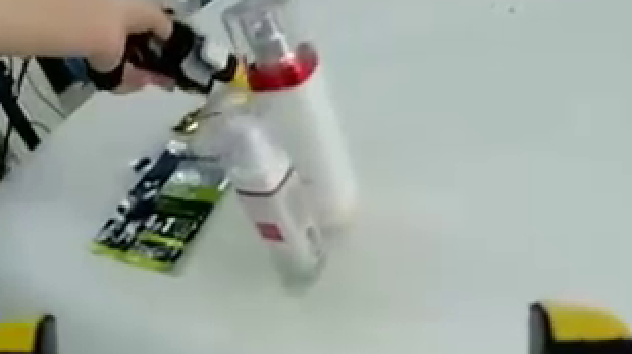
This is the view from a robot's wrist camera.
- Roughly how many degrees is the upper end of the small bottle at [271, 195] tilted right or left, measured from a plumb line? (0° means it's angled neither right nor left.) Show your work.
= Ends: upper [227, 113]; lower [315, 277]
Axis, lower to upper (right, down, forward): (-0.35, -0.77, -0.52)
Up: (-0.27, -0.74, -0.62)
Result: Left by 3 degrees
